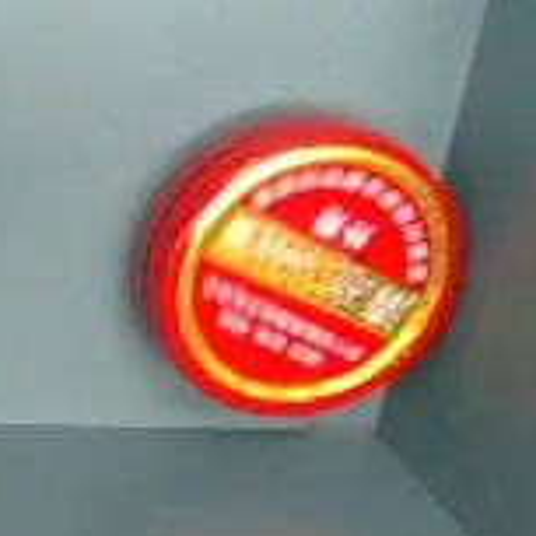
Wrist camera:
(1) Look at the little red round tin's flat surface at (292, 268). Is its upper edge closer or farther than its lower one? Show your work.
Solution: Normal (right, down, forward): (0.27, 0.26, -0.93)
Result: Closer.
